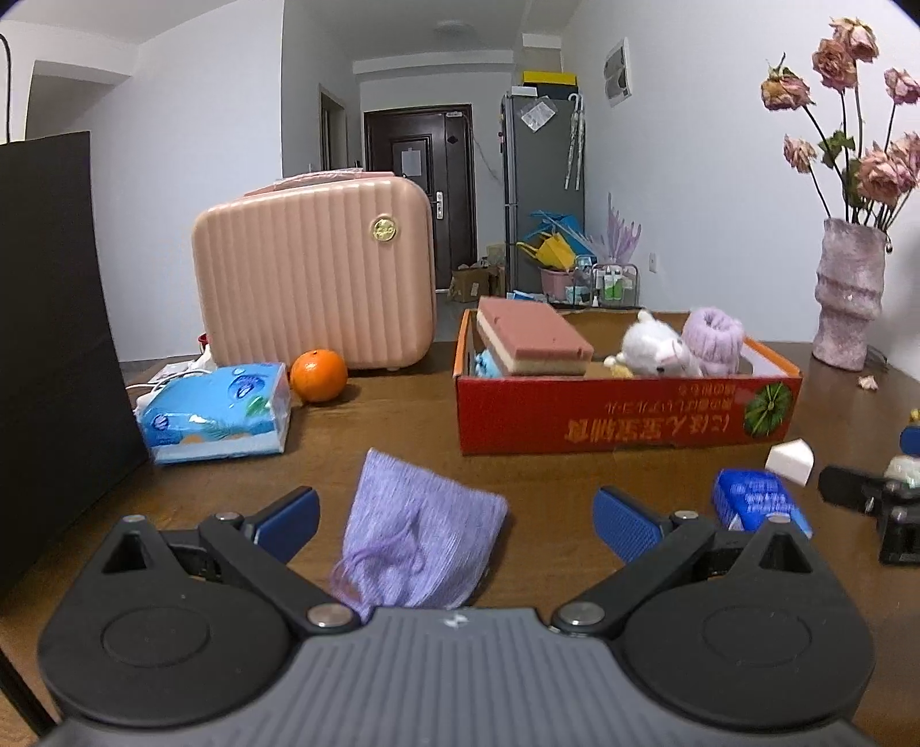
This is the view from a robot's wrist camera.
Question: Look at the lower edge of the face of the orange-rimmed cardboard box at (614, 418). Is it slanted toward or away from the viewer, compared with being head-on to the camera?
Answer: away

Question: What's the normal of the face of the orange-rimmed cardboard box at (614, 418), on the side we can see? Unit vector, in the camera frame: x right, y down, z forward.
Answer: (-0.05, 0.42, -0.90)

